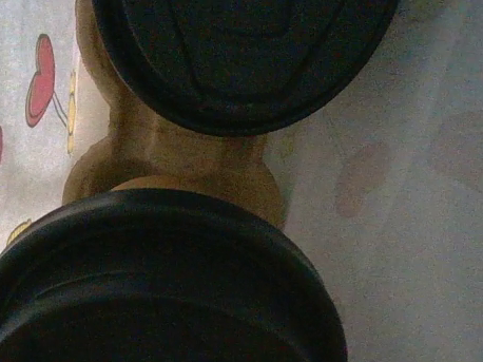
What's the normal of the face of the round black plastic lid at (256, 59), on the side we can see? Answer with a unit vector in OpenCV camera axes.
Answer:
(0.13, 0.30, -0.94)
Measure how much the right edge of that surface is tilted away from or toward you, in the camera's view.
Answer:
9° away.
